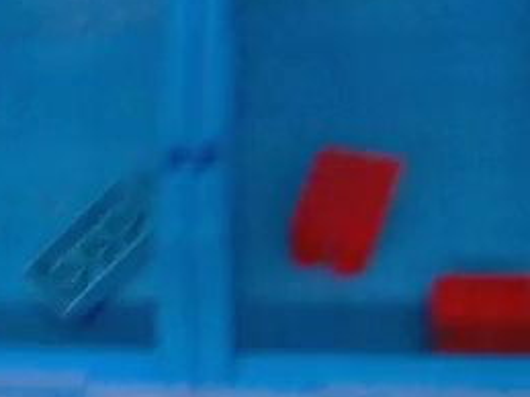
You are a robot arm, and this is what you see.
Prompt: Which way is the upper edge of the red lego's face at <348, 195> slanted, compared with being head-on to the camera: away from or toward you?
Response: away from me

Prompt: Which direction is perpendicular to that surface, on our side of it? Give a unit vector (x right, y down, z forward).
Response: x=-0.01, y=-0.50, z=-0.87

